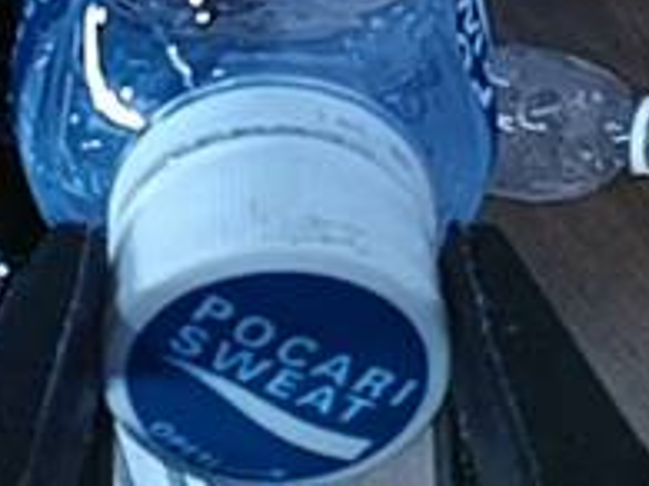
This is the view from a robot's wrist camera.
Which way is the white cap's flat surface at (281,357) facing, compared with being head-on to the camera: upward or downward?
downward
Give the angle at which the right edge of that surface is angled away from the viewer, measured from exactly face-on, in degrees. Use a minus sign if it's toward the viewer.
4
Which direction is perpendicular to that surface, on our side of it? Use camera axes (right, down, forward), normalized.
x=0.09, y=0.48, z=-0.87
